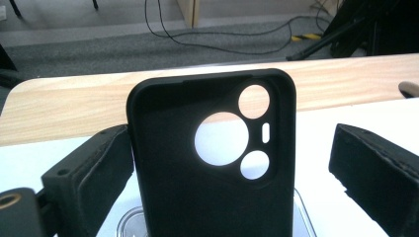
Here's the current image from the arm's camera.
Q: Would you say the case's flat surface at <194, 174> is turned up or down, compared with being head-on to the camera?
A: Down.
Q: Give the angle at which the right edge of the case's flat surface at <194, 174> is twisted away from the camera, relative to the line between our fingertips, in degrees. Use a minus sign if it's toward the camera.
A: 5
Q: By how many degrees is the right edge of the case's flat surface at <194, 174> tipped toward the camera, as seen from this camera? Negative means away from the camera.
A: -1
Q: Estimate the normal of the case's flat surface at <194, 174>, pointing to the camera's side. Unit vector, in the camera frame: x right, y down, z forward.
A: [0.08, 0.25, -0.96]
